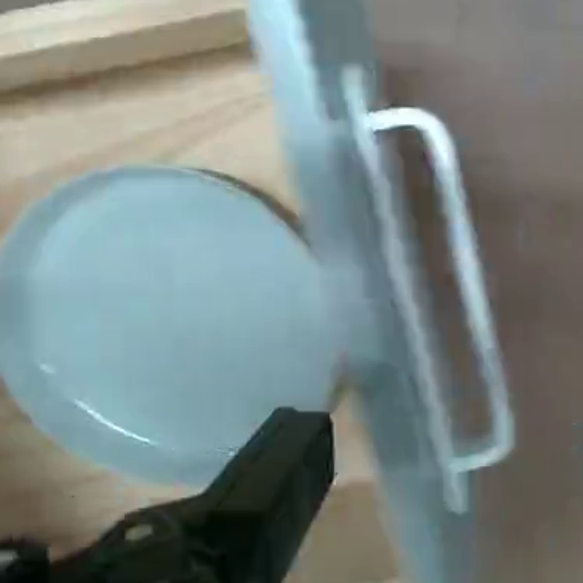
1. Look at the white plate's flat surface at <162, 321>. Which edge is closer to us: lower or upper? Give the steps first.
Normal (right, down, forward): x=-0.32, y=0.31, z=-0.90
Result: upper
